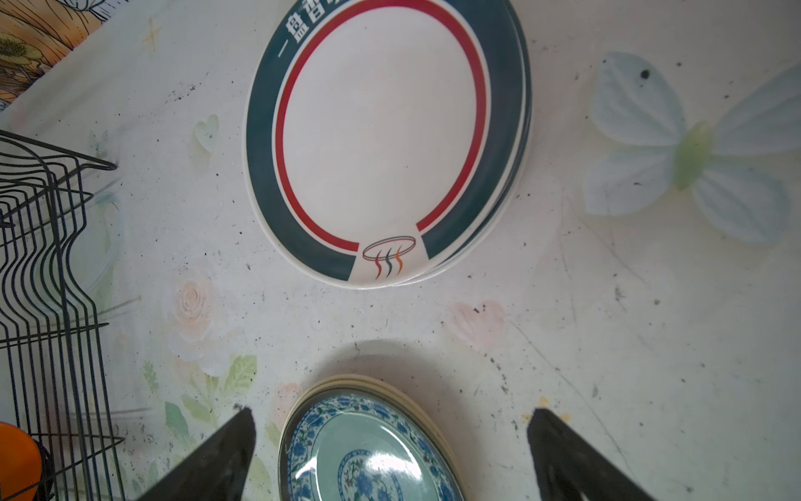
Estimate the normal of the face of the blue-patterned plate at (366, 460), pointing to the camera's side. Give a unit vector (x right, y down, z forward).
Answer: x=-0.40, y=0.01, z=-0.91
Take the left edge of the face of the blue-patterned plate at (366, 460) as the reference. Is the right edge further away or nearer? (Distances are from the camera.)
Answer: nearer
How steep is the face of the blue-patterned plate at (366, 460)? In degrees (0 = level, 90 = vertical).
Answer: 4°
